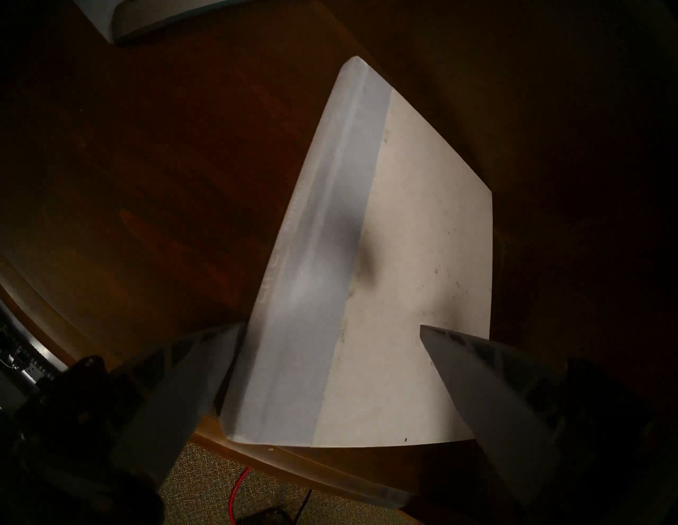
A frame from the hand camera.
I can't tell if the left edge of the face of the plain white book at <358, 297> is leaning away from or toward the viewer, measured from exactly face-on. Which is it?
Toward.
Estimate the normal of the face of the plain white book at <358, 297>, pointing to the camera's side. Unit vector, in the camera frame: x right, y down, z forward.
(0.55, -0.17, -0.82)
